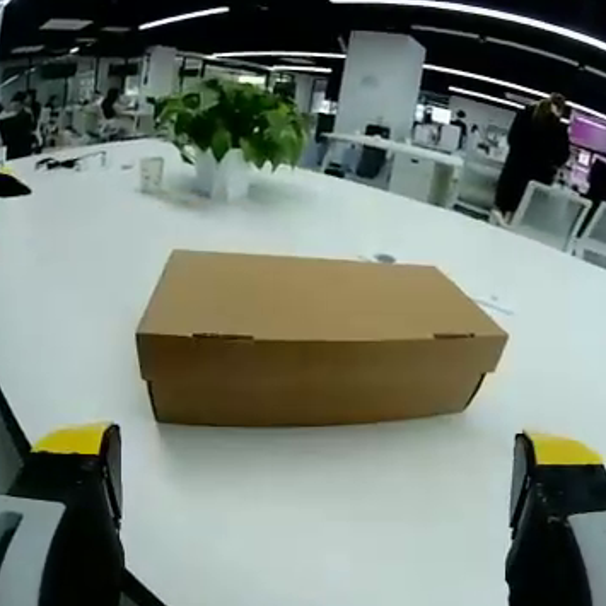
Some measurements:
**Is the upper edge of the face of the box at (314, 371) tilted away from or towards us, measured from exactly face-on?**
Towards

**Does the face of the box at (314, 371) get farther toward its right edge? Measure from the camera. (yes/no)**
Yes

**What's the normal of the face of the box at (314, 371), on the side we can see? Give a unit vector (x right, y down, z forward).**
(0.14, 0.55, -0.82)

